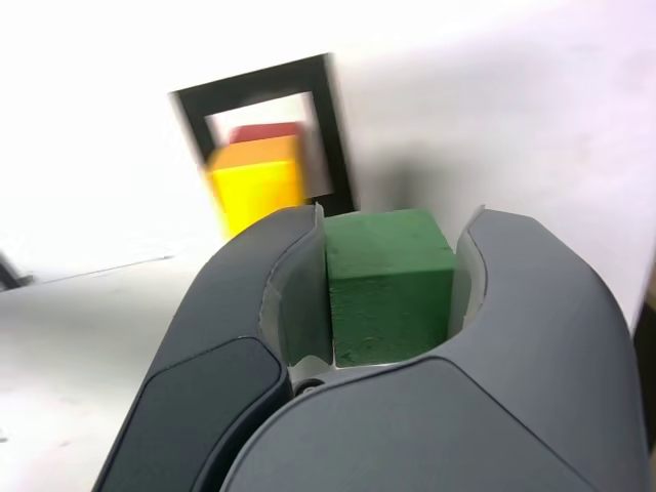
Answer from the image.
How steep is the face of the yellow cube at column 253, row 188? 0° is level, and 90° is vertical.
1°
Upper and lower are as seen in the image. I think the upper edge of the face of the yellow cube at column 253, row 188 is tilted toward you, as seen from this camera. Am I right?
yes
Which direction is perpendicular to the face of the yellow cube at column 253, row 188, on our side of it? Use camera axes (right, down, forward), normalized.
(0.05, 0.52, -0.86)
